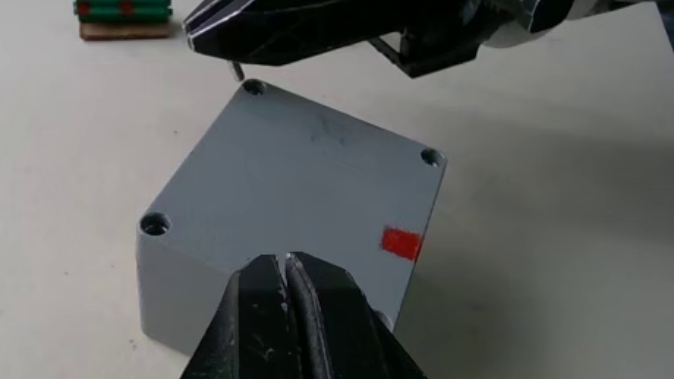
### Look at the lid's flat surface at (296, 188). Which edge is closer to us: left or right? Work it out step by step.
Normal (right, down, forward): (0.24, -0.57, -0.79)
Result: the left edge

